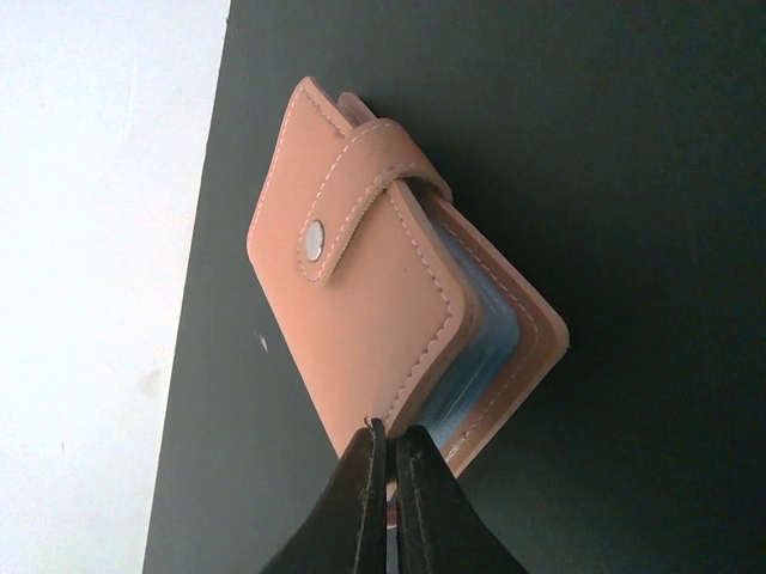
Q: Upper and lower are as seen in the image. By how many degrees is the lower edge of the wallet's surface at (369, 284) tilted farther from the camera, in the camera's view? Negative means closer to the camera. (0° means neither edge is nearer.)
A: -5
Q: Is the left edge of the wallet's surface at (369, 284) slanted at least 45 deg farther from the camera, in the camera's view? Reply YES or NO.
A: YES
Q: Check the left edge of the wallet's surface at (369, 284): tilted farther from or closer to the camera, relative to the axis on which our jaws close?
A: farther
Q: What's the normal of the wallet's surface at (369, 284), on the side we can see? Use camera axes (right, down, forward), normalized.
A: (-0.80, -0.05, -0.60)
